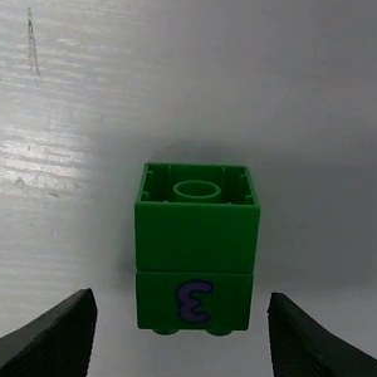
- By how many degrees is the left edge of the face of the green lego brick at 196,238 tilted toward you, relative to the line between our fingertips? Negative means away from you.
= 1
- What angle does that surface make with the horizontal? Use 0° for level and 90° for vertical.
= 0°
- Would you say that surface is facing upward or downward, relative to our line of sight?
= down
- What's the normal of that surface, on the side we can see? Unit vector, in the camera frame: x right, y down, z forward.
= [-0.02, 0.36, -0.93]
